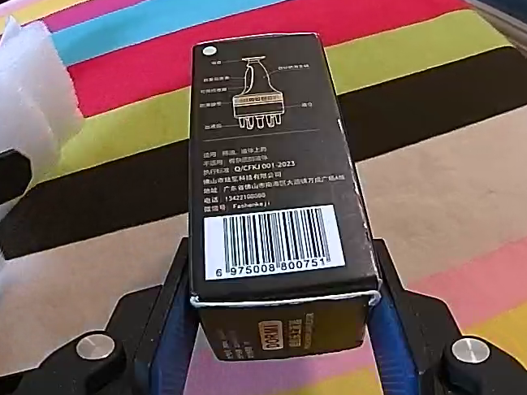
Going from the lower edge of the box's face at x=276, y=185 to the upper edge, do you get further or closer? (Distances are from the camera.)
further
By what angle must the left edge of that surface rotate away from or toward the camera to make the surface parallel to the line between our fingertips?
turn it 4 deg toward the camera
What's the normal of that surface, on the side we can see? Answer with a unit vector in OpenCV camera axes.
(-0.09, -0.58, -0.81)
